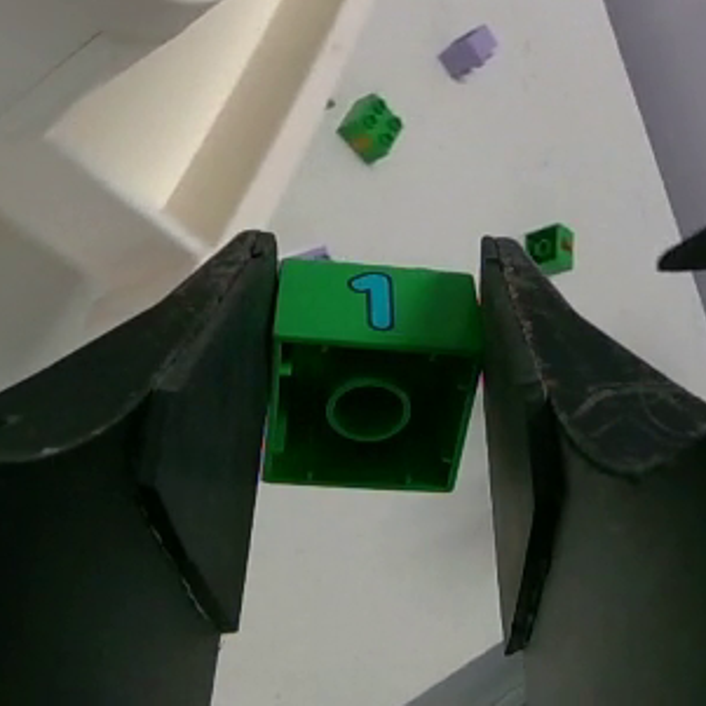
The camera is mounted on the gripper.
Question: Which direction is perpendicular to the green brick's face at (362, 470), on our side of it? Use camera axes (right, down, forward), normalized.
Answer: x=-0.06, y=0.64, z=-0.77

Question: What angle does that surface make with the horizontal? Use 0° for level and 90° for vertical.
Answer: 66 deg

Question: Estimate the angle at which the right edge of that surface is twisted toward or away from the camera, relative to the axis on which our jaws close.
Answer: 0 deg

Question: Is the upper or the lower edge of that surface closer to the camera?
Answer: upper

